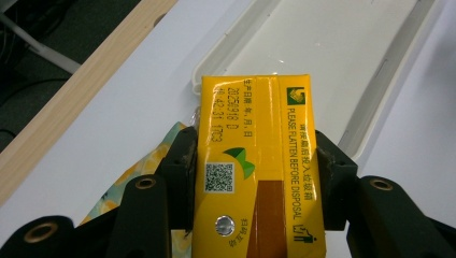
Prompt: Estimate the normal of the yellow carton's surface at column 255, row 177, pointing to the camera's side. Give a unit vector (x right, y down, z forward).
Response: [-0.02, -0.33, -0.94]

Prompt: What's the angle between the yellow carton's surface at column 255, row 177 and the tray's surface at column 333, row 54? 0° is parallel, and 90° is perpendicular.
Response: 7°

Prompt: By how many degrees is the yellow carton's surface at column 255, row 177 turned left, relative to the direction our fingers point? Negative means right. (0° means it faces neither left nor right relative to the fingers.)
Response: 2

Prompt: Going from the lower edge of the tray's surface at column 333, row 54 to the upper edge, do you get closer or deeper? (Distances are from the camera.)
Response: deeper

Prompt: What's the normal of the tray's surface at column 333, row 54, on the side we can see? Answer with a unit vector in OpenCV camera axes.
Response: [-0.14, -0.37, -0.92]

